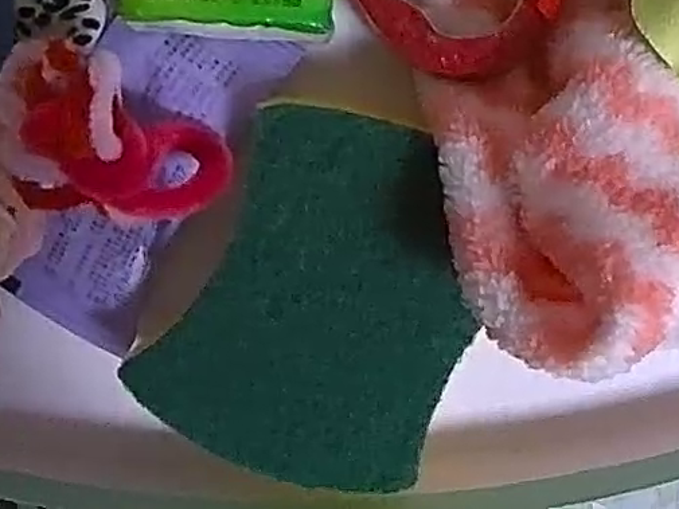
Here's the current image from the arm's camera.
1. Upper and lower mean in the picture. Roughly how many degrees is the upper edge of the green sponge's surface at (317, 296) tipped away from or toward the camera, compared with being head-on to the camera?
Toward by 21 deg
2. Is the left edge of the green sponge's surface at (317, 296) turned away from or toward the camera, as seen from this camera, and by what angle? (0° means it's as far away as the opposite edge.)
Away by 3 deg
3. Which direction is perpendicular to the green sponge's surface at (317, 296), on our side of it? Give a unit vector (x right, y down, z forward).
[-0.02, 0.31, -0.95]
